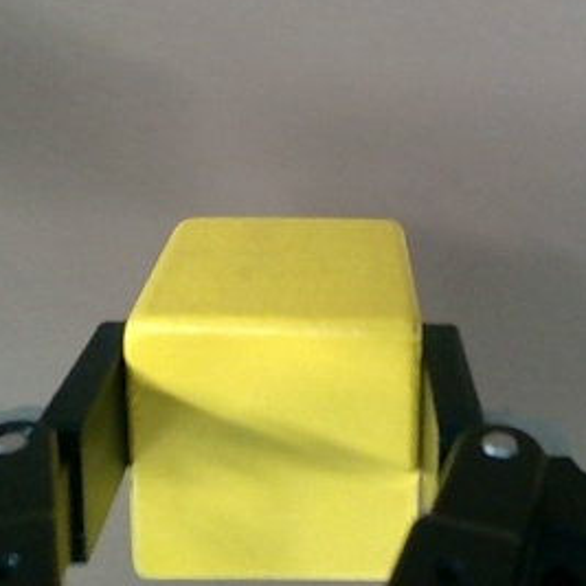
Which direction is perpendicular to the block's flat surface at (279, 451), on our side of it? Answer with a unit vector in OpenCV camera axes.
x=-0.08, y=0.38, z=-0.92
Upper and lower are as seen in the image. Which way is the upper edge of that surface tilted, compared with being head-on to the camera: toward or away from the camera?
toward the camera
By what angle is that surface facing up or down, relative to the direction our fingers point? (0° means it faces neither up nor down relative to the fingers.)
down by 1°
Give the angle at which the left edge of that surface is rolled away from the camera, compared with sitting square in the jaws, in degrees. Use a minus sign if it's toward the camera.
2
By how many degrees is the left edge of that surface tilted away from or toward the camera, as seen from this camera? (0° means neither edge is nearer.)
away from the camera by 6°
